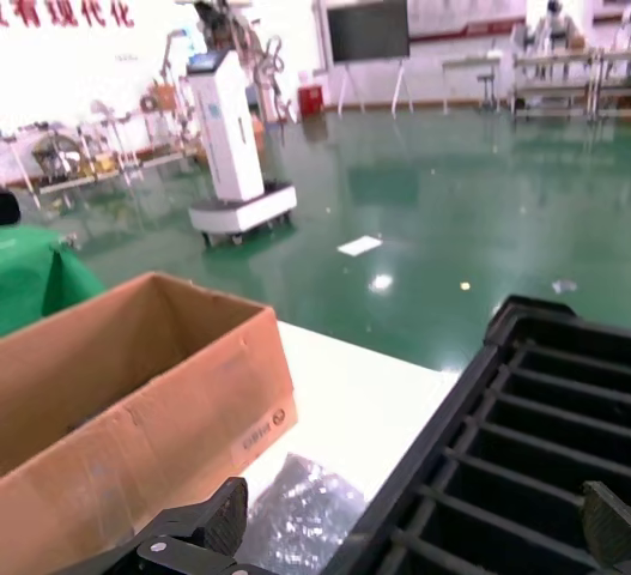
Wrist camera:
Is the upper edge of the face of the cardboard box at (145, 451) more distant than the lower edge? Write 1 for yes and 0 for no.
0
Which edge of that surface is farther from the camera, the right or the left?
Right.
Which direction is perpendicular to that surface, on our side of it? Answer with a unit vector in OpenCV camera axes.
[0.74, 0.17, -0.65]
